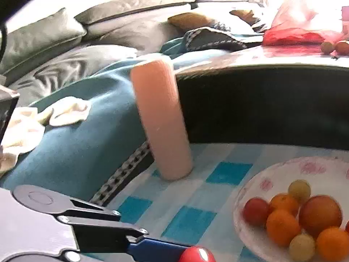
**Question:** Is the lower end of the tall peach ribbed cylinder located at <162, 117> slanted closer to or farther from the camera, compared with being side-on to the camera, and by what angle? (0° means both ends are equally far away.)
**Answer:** 18° farther from the camera.

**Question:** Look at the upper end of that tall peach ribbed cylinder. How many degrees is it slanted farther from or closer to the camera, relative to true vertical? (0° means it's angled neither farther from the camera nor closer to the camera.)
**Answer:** 2° closer to the camera.

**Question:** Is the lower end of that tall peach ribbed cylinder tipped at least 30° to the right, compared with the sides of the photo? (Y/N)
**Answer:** N

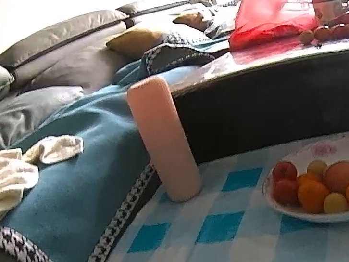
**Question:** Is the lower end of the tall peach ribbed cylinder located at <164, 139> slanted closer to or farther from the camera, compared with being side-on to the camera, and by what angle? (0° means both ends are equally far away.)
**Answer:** 16° farther from the camera.

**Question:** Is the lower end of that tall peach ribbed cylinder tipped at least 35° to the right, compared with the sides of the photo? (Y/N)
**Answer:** N

